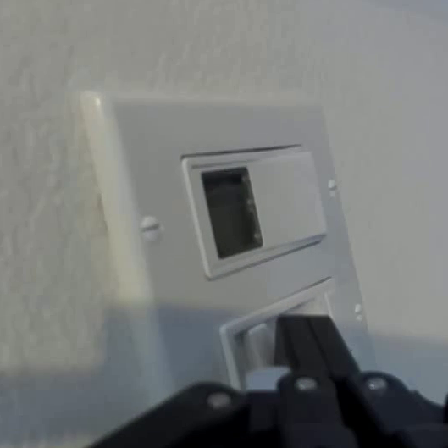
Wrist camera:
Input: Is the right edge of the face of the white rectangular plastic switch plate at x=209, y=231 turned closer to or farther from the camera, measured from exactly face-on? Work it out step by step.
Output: Normal (right, down, forward): x=0.77, y=-0.16, z=-0.62
Result: Farther from the camera.
